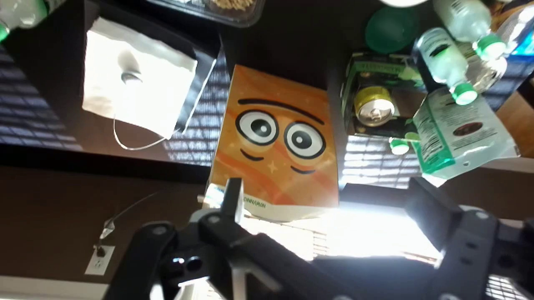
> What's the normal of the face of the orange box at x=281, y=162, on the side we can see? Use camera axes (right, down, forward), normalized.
x=0.30, y=-0.56, z=-0.77
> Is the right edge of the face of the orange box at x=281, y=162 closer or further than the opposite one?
Further
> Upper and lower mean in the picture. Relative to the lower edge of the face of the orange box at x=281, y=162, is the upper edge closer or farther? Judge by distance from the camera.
Farther
